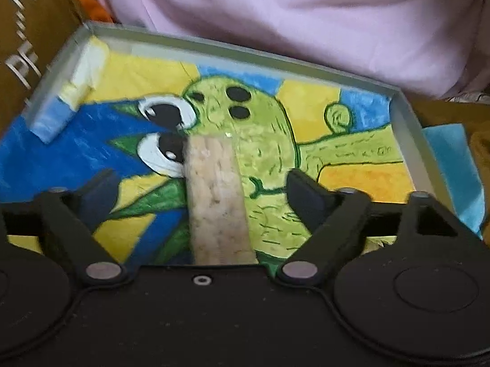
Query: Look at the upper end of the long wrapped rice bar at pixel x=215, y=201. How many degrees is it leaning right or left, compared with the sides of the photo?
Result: Left by 7 degrees
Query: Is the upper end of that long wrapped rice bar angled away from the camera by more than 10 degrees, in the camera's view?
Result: Yes
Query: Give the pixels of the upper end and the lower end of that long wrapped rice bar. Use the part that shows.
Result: x=207, y=132 and x=223, y=269
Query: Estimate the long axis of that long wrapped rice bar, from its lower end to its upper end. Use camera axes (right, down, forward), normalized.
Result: (-0.16, -0.84, 0.52)
